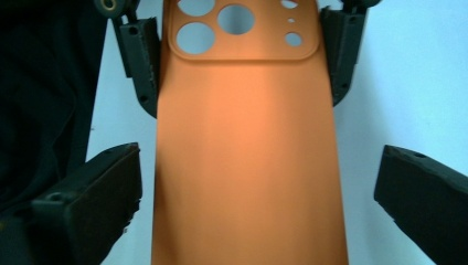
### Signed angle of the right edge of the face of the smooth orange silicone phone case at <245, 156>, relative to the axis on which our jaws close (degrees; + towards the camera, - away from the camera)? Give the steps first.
Normal (right, down, forward): x=0.04, y=-0.23, z=-0.97
Line between the fingertips: x=1.00, y=0.01, z=0.01
Result: -2

